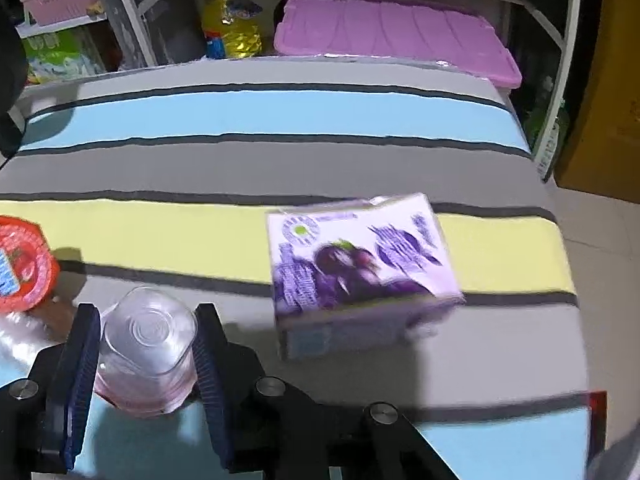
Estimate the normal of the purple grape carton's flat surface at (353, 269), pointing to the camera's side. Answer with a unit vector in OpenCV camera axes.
x=0.06, y=-0.60, z=-0.80

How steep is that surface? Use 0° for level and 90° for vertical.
2 deg

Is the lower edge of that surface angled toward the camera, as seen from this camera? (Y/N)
Y

